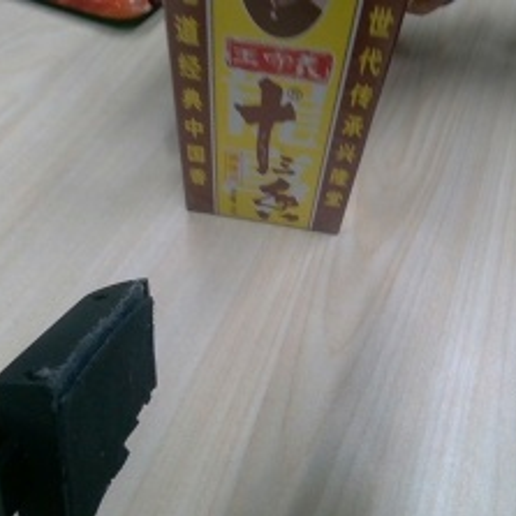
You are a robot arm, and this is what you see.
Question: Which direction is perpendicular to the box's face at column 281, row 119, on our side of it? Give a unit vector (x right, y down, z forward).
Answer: (-0.16, 0.79, -0.59)

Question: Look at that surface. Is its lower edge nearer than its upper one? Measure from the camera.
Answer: Nope

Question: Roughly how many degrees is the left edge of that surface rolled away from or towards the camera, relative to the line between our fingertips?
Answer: 6 degrees away

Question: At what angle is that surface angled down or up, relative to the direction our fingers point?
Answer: 37 degrees down

